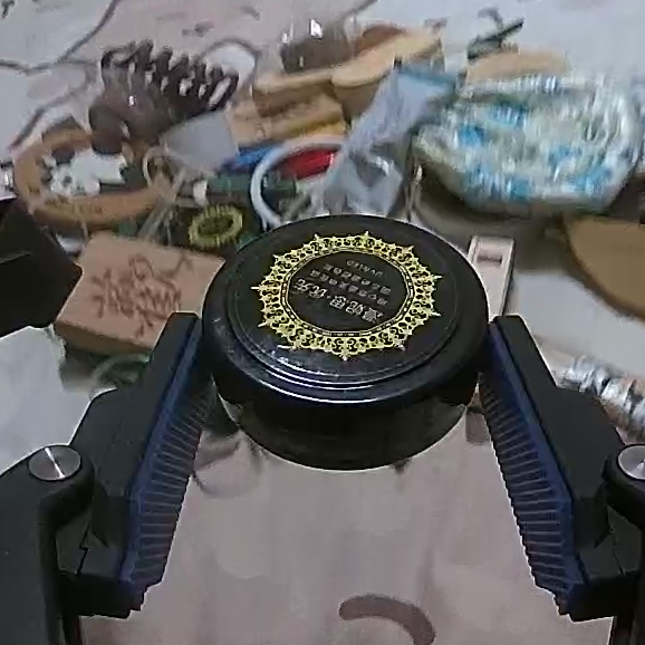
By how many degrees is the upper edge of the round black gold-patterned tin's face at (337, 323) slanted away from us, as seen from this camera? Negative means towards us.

42

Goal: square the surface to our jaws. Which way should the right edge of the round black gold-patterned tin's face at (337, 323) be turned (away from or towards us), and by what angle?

Turn it away from us by 2°

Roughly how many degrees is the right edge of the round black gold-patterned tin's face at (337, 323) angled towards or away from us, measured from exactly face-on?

Towards by 4°

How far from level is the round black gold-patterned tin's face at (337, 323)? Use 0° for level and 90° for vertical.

10°

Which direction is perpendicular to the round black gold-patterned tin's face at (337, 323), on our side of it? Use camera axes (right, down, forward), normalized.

[-0.06, -0.66, -0.75]

